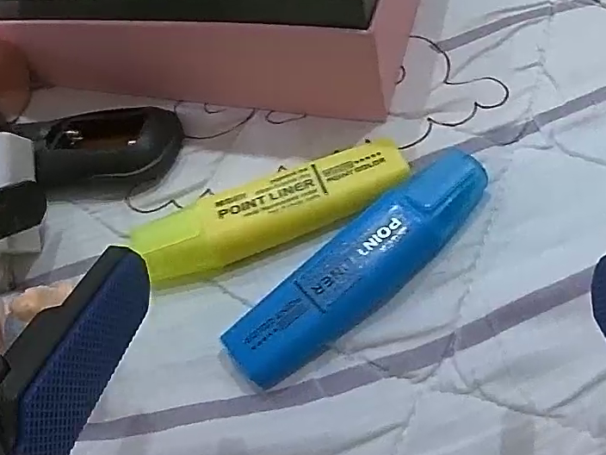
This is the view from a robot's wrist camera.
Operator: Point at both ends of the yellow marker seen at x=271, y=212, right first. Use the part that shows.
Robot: x=405, y=159 and x=137, y=262
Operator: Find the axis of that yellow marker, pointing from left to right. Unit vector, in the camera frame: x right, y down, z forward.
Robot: (0.93, -0.37, 0.02)
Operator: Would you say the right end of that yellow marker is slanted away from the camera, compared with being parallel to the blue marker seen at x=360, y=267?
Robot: No.
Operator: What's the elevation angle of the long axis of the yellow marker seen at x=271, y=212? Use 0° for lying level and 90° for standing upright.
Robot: 1 deg.
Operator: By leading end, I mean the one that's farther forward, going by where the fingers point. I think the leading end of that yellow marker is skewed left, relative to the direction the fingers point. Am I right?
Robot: No.
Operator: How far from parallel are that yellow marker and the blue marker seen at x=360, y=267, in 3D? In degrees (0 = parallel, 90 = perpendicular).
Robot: 19 deg.
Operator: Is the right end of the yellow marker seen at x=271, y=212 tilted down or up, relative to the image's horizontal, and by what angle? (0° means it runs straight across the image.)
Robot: Up by 21 deg.
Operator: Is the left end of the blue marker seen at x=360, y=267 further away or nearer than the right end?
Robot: Nearer.
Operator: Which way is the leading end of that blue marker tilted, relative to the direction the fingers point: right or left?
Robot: Right.
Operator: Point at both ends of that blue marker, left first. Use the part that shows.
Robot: x=239, y=368 and x=476, y=160
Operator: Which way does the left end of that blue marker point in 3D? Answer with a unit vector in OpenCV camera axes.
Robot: (-0.76, 0.63, -0.16)
